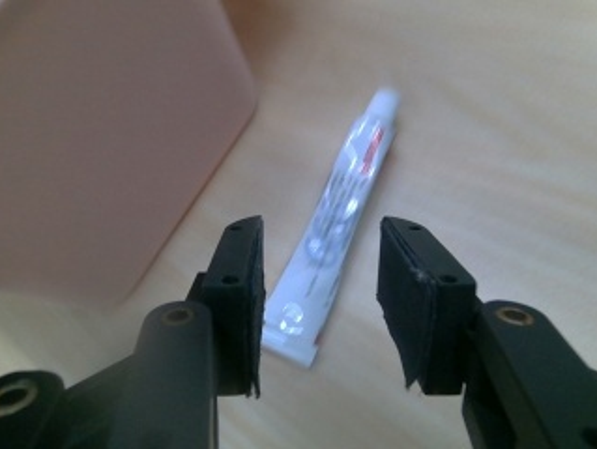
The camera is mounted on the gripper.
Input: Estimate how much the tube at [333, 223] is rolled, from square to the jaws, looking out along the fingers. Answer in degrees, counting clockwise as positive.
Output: 26
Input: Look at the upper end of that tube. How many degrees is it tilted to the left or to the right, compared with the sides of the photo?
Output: To the right by 23 deg.
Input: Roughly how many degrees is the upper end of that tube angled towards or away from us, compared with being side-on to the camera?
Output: Away from us by 13 deg.
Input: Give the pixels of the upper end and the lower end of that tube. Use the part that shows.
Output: [389, 88] and [277, 355]
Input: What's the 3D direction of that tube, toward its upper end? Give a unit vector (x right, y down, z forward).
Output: [0.39, -0.90, 0.17]
